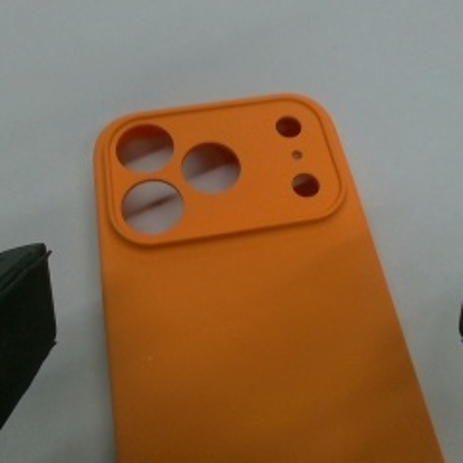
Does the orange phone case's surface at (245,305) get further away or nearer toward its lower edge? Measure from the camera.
Nearer.
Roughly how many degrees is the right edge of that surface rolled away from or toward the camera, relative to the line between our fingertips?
1 degree away.
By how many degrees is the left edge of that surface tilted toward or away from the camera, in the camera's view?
5 degrees toward.
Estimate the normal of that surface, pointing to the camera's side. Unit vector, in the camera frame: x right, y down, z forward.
[0.06, -0.33, -0.94]
